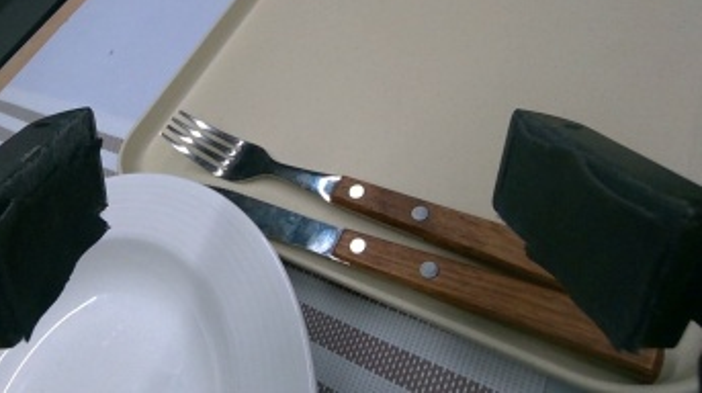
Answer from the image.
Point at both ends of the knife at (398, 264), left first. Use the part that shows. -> (207, 197) and (662, 356)
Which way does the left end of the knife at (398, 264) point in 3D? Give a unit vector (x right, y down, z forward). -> x=-0.85, y=-0.22, z=0.47
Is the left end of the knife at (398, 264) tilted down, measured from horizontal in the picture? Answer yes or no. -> no
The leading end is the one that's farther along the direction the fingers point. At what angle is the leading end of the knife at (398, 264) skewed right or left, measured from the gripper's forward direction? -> left by 49°
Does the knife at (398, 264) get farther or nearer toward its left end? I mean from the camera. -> farther
